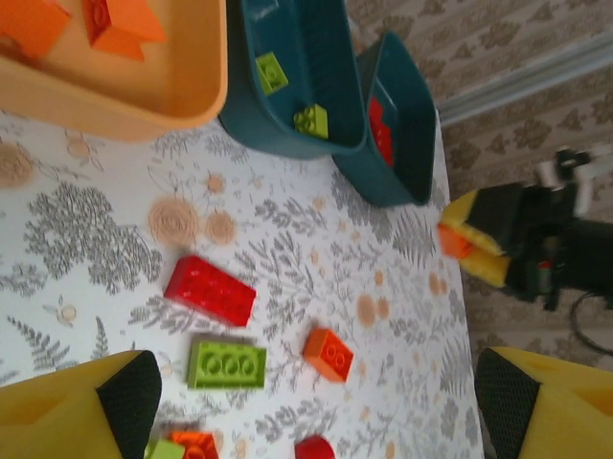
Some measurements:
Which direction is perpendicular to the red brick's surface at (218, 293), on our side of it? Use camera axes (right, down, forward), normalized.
(0.74, -0.17, -0.65)
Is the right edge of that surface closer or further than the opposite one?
further
